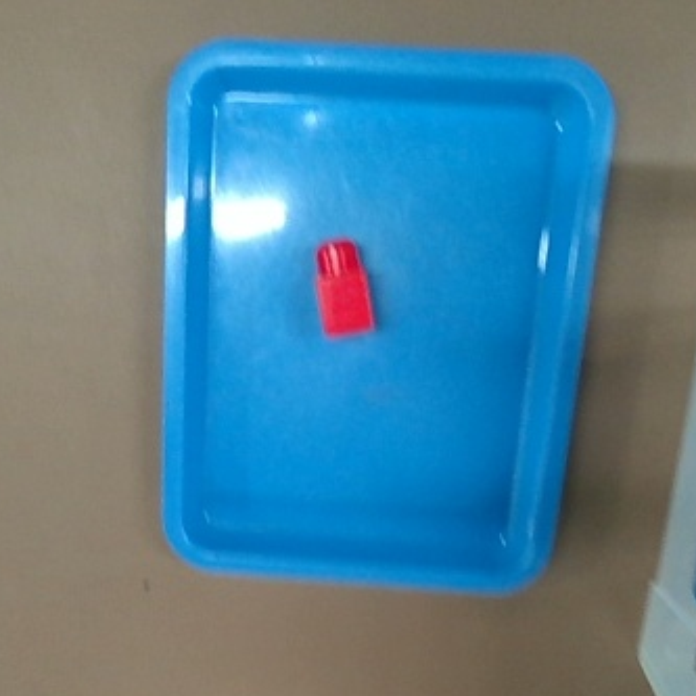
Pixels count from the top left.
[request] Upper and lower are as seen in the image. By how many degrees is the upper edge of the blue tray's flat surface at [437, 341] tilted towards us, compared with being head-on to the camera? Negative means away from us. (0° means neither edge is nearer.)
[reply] 5
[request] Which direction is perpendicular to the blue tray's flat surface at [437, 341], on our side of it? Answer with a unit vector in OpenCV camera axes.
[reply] [-0.01, 0.09, -1.00]
